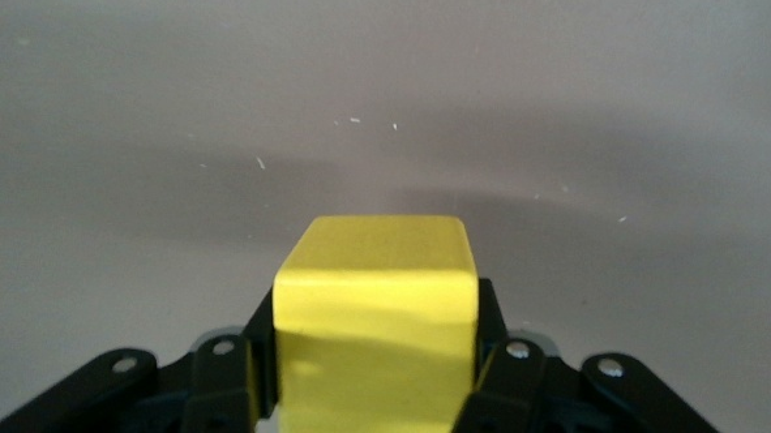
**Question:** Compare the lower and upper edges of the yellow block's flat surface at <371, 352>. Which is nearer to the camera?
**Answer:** upper

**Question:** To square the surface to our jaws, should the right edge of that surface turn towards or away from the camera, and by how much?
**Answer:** turn it 2 deg towards the camera

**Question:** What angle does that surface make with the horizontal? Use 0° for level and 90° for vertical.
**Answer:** 7 deg

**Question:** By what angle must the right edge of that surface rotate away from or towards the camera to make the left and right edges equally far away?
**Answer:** turn it 3 deg away from the camera

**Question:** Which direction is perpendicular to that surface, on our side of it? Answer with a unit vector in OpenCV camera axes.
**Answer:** [-0.02, 0.29, -0.96]

